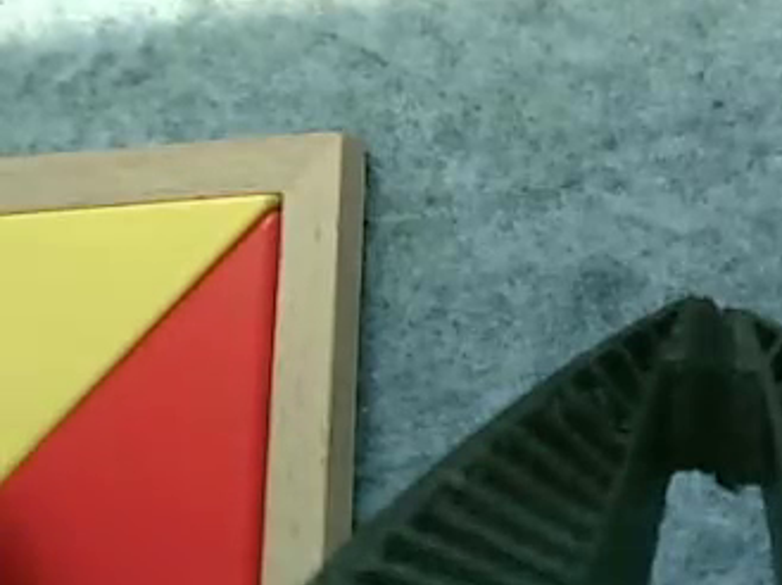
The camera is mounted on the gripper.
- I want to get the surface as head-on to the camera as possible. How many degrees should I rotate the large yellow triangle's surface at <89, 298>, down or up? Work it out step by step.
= Normal (right, down, forward): x=-0.40, y=-0.12, z=-0.91
Result: Turn it 9° down
